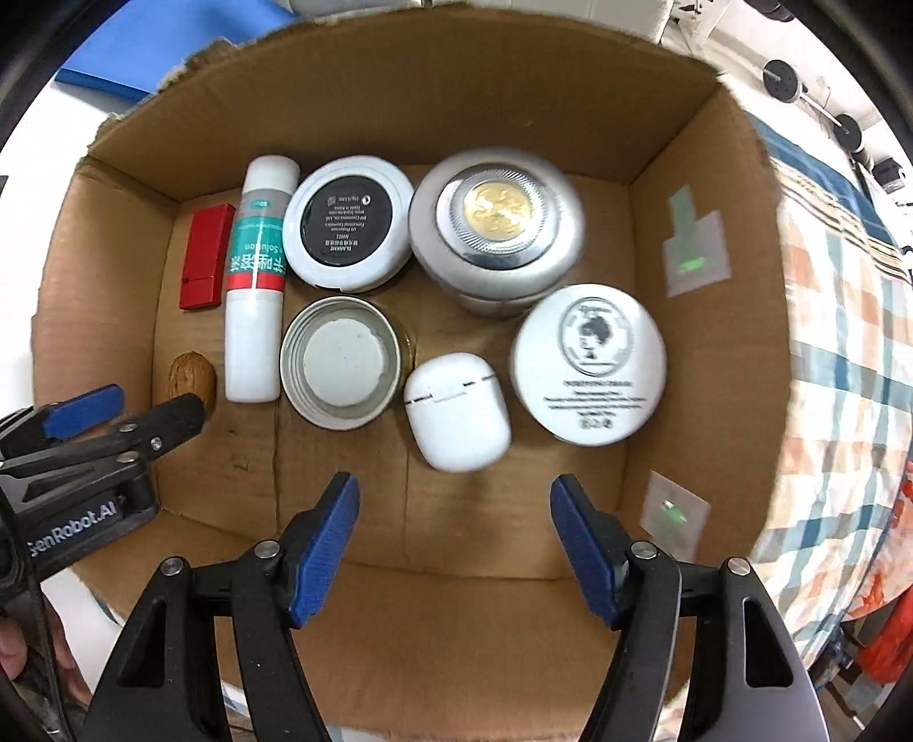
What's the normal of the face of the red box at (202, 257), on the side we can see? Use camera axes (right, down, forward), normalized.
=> (0.02, 0.06, -1.00)
